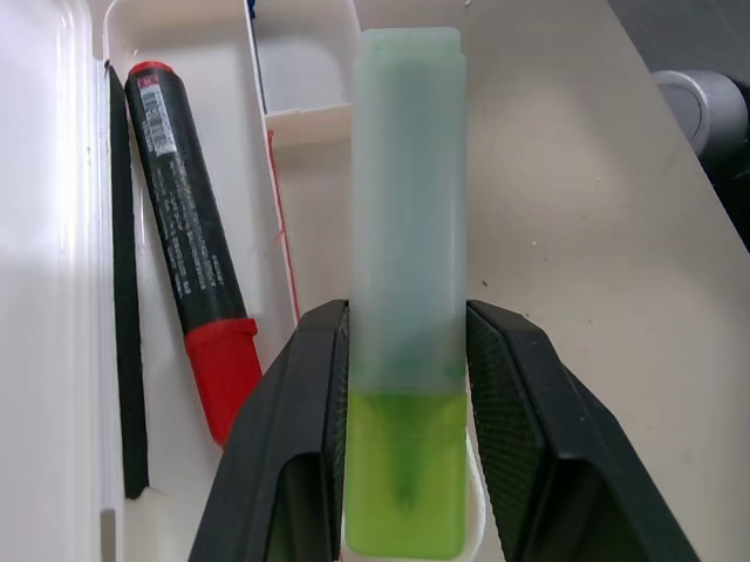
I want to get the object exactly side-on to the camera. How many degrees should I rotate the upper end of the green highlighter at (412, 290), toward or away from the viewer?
Turn it 5° toward the viewer
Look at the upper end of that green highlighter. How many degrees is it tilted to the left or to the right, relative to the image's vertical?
0°
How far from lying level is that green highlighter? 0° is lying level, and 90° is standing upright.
14°
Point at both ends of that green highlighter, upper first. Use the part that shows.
(413, 28) and (409, 557)
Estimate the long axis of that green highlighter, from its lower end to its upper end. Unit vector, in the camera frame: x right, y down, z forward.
(0.01, -1.00, 0.08)
